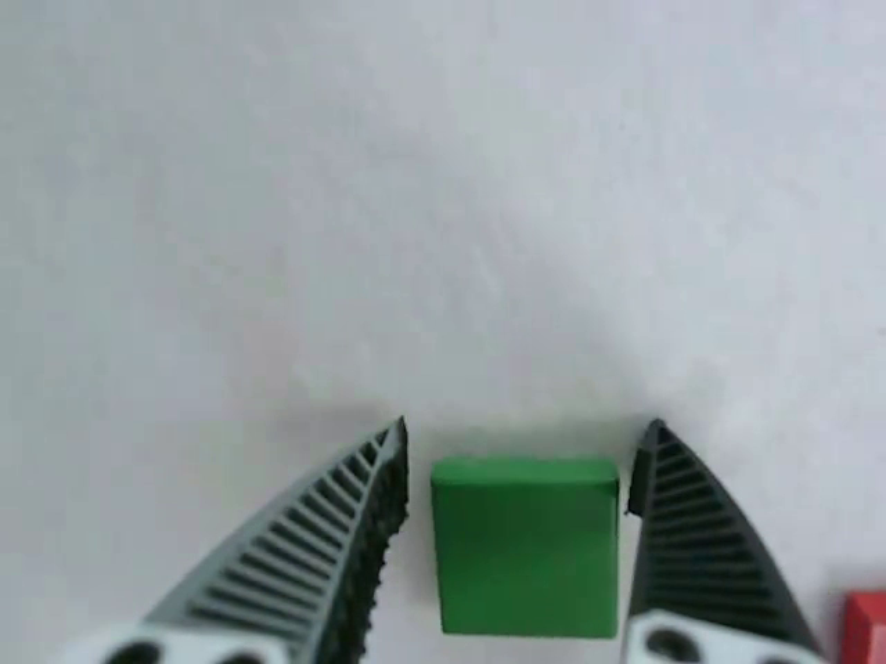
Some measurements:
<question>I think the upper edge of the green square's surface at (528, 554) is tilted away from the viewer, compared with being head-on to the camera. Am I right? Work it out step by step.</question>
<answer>Normal (right, down, forward): [-0.11, 0.24, -0.97]
Result: no</answer>
